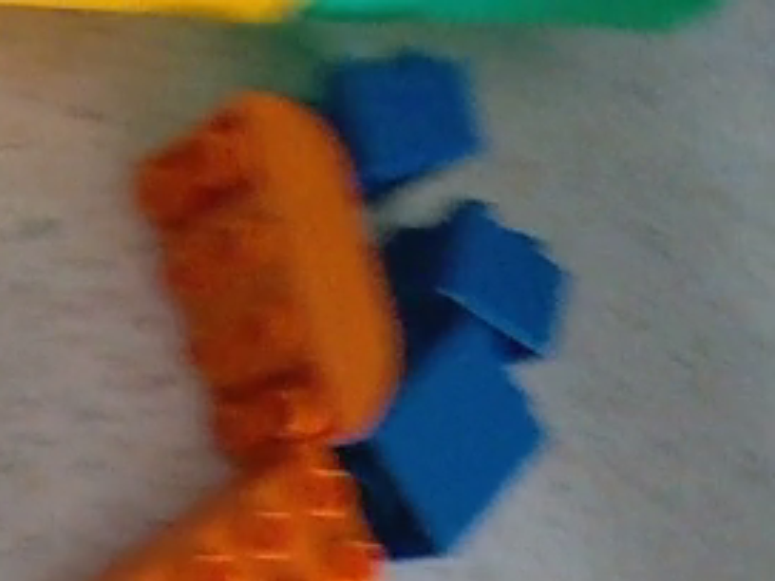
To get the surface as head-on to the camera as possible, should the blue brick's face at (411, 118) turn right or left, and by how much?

Turn it 48° left

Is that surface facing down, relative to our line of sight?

No

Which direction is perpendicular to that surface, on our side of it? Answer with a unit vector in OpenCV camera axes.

x=0.70, y=-0.26, z=-0.67

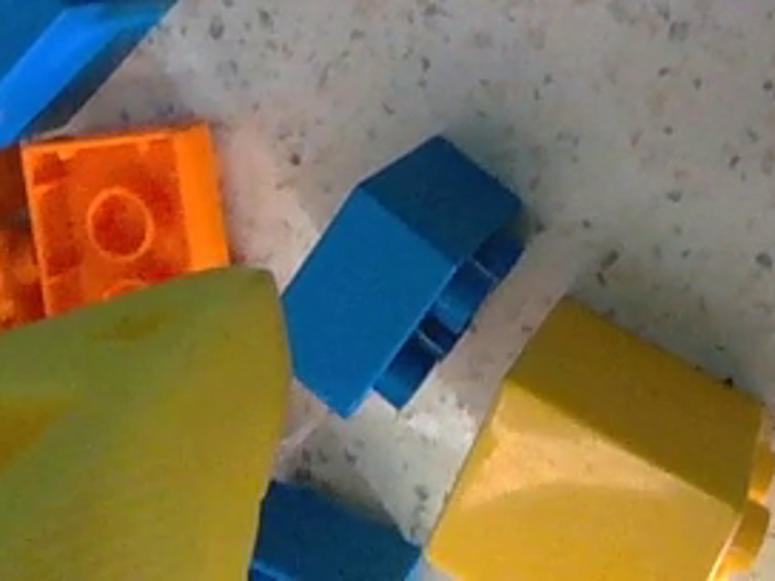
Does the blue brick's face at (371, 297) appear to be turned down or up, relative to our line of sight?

Down

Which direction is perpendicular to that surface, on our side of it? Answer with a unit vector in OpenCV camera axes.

x=-0.40, y=0.35, z=-0.85

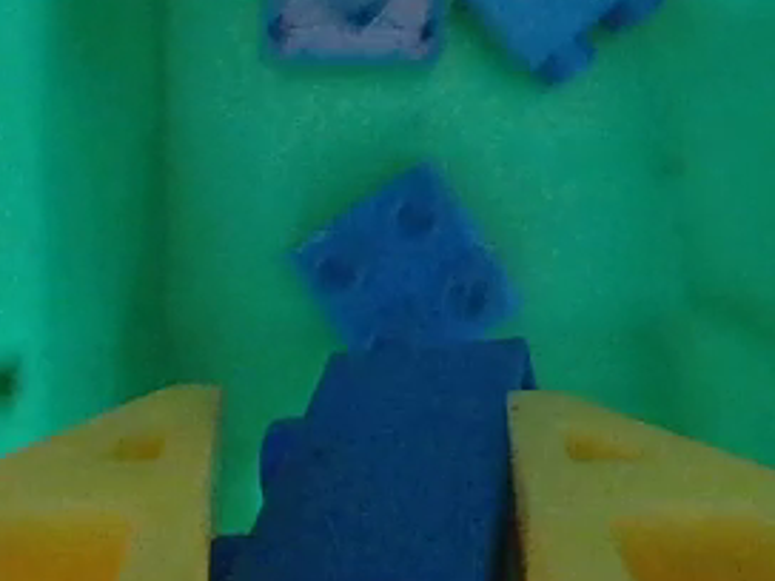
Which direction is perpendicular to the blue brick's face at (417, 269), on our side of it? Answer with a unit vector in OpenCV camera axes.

x=0.02, y=0.07, z=-1.00

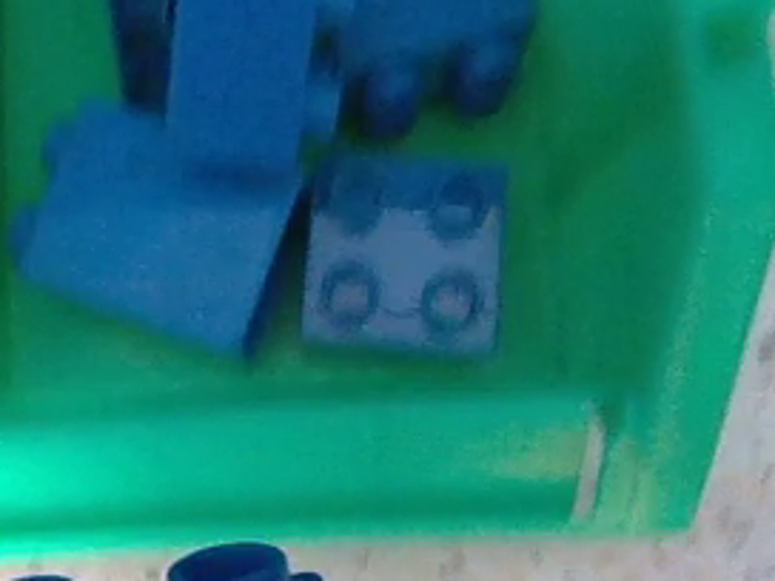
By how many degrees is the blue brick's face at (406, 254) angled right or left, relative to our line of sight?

4° right

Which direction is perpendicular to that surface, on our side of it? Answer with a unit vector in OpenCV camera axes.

x=0.05, y=-0.11, z=-0.99

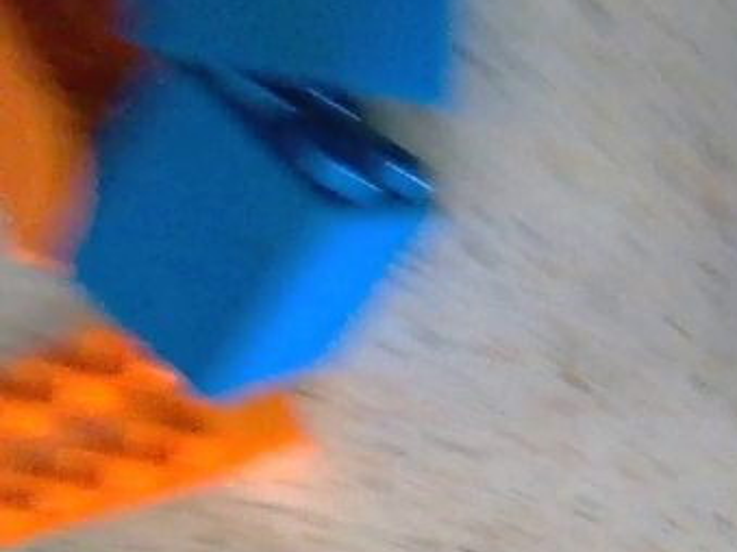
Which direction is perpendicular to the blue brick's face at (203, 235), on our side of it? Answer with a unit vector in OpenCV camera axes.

x=-0.53, y=0.12, z=-0.84

